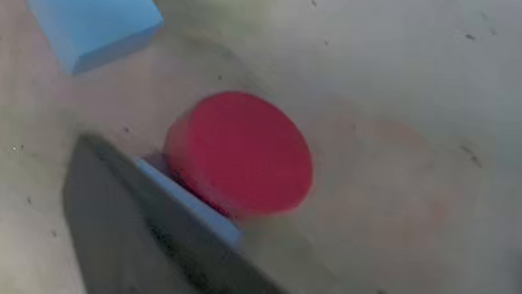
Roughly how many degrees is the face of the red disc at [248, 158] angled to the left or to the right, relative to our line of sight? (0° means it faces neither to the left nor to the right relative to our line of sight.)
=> Right by 17°
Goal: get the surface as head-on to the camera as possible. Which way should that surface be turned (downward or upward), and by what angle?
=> Turn it down by 10°
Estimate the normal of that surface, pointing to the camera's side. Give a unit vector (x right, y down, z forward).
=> (0.31, -0.18, -0.94)
